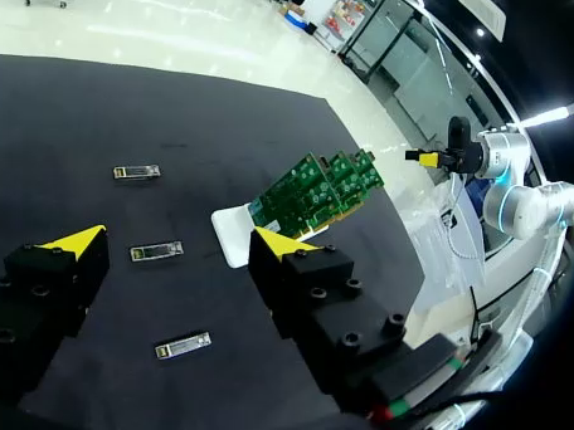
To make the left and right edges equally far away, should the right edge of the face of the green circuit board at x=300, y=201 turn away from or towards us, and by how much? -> turn it away from us by 34 degrees
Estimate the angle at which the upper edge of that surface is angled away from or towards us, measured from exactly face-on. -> towards by 12 degrees
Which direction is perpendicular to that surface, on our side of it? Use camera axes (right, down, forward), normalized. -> (-0.59, 0.20, -0.78)
